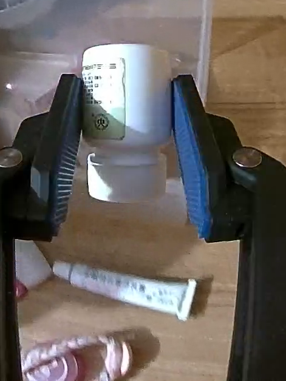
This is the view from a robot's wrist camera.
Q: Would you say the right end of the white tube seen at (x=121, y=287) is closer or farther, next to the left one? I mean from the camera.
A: Closer.
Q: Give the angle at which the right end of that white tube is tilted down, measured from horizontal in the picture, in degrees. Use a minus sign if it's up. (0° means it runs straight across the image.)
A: 14
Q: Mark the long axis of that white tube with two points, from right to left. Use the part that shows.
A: (x=192, y=301) and (x=52, y=266)
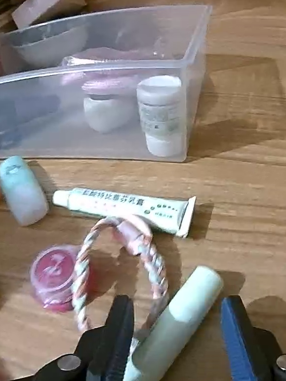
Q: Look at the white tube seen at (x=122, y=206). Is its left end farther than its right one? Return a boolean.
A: True
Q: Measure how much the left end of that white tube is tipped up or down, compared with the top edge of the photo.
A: 9° up.
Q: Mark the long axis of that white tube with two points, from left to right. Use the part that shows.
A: (x=52, y=194) and (x=192, y=218)
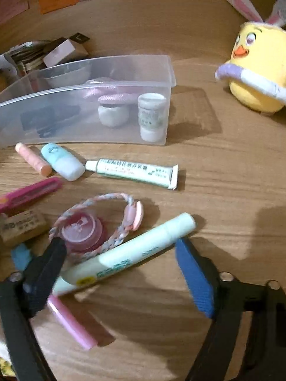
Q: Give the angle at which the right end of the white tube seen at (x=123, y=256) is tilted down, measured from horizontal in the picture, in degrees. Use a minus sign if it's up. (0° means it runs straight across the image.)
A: -26
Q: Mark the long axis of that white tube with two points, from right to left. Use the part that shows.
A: (x=193, y=219) and (x=50, y=287)
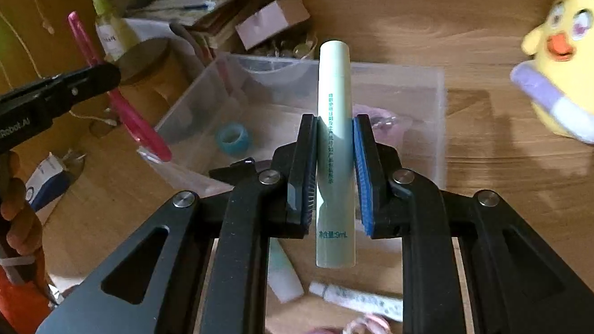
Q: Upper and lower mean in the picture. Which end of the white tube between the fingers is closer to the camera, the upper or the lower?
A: The lower end.
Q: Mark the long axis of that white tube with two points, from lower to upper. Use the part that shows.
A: (x=336, y=268) and (x=334, y=41)
